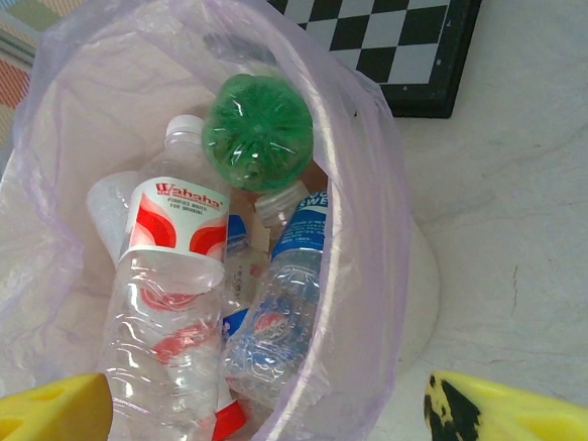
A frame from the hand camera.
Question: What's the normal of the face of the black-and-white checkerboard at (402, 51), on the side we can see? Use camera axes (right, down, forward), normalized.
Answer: x=-0.48, y=-0.21, z=-0.85

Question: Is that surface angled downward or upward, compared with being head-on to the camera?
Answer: up

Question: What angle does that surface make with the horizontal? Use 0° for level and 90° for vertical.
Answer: 1°

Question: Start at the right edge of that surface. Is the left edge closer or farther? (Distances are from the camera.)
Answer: farther

